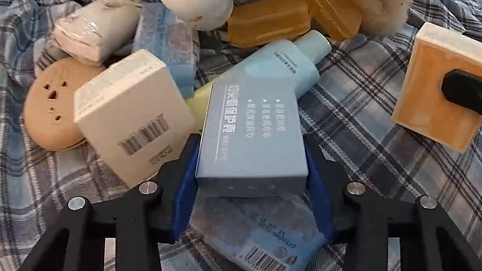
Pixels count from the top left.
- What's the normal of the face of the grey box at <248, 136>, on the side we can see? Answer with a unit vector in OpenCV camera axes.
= (-0.05, -0.58, -0.81)
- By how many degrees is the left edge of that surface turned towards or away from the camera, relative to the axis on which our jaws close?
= 2 degrees away from the camera
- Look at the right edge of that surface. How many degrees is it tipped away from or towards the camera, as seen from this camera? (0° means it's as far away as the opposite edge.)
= 2 degrees towards the camera
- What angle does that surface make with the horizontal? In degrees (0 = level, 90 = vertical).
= 12 degrees
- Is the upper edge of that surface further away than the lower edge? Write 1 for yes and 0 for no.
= 1
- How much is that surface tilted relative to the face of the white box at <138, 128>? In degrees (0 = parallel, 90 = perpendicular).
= 72 degrees
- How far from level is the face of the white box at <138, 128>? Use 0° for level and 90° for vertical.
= 61 degrees
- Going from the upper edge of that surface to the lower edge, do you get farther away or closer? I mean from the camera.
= farther away
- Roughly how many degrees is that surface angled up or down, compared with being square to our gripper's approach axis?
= 1 degree down
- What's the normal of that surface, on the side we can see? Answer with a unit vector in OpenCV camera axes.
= (0.56, 0.42, -0.72)
